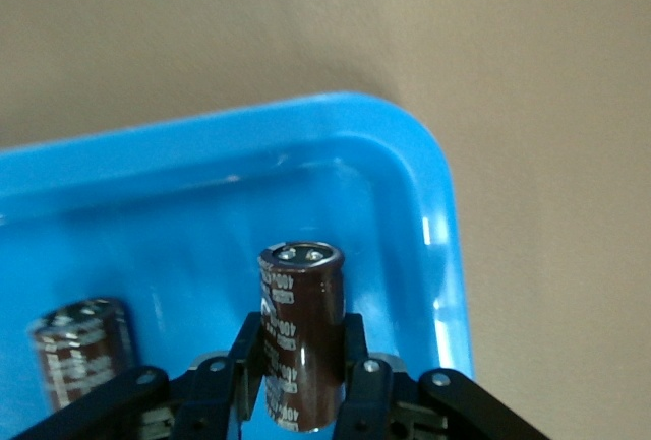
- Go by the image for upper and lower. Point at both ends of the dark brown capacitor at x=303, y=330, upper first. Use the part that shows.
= x=302, y=242 and x=303, y=431
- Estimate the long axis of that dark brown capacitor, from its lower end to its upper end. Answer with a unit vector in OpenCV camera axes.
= [0.01, -0.98, -0.20]
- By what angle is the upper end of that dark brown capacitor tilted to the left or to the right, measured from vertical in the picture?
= 0 degrees.
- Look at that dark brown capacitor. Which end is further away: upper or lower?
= Lower.
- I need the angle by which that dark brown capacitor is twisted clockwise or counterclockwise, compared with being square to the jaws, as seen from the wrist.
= 2 degrees CW.
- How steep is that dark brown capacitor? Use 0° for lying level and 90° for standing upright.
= 1 degree.
